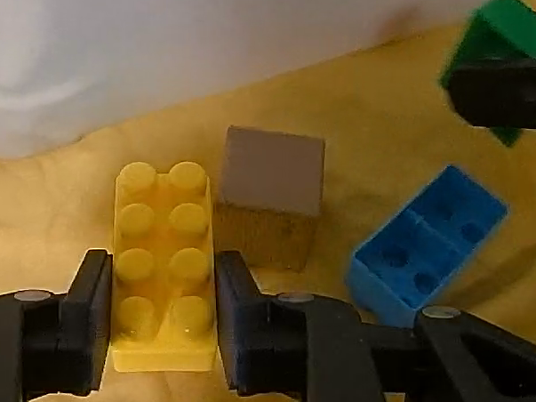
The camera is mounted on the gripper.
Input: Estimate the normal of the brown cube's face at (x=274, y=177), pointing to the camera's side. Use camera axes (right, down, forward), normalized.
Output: [0.15, -0.50, -0.85]
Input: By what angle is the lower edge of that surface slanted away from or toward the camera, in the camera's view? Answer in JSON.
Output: {"direction": "toward", "degrees": 32}
